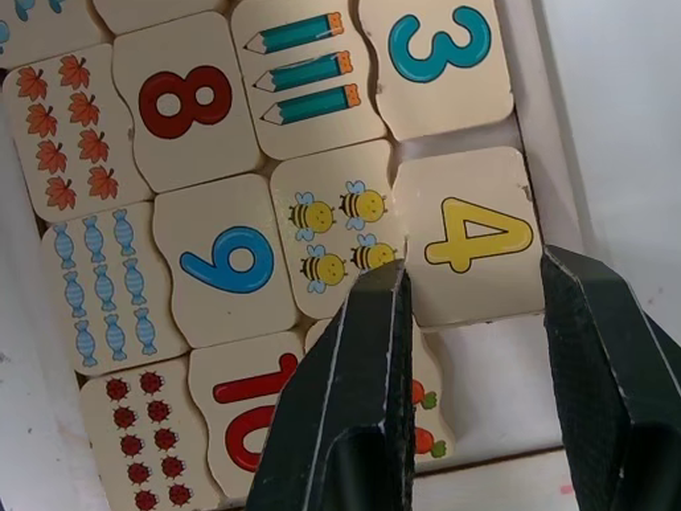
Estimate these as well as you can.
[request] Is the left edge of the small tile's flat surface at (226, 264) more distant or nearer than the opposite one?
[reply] More distant.
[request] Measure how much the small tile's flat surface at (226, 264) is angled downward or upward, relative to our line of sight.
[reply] Downward by 8 deg.
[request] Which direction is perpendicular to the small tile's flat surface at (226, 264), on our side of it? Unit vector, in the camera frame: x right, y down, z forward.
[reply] (-0.23, 0.12, -0.97)
